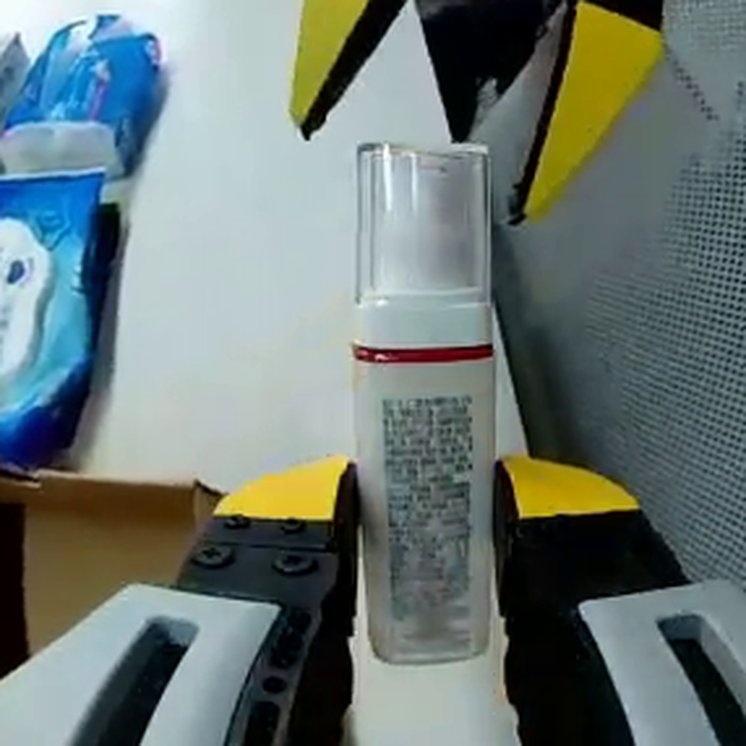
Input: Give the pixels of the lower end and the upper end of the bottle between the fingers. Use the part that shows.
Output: (424,661) and (425,144)
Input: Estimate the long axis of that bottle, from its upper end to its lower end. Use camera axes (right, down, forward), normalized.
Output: x=0.00, y=0.98, z=0.19
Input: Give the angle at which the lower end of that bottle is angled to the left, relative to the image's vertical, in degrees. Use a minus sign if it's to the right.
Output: 0
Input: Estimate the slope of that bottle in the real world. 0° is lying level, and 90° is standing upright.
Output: 33°
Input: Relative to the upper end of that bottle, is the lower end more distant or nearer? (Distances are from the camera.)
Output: more distant
